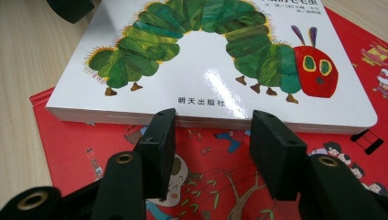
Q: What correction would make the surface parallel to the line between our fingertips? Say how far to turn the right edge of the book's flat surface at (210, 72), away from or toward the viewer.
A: turn it 1° toward the viewer
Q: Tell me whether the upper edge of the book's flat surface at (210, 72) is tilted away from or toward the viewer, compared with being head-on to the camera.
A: away
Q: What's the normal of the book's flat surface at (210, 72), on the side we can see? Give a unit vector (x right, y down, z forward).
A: (0.02, -0.49, -0.87)
